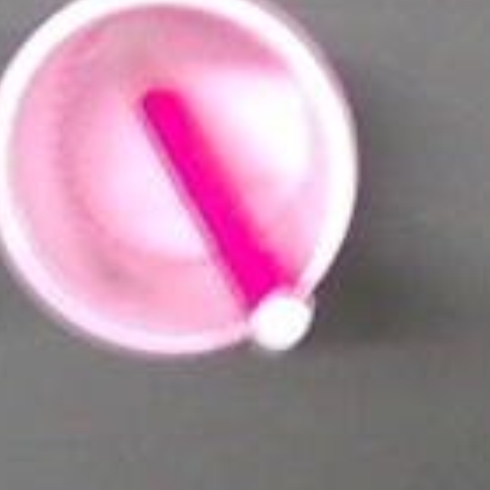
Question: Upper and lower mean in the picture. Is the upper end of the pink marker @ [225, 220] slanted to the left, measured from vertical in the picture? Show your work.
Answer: Ends: upper [151, 89]; lower [295, 345]
Result: Yes

